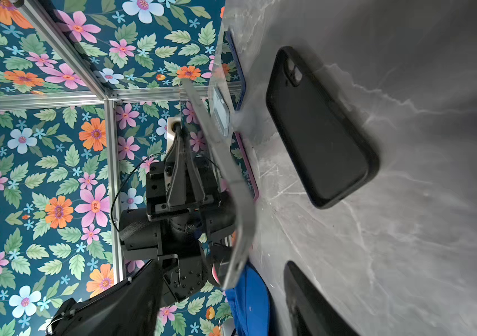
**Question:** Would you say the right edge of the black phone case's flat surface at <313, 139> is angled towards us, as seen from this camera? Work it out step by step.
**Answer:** Normal (right, down, forward): (-0.95, 0.13, -0.27)
Result: Yes

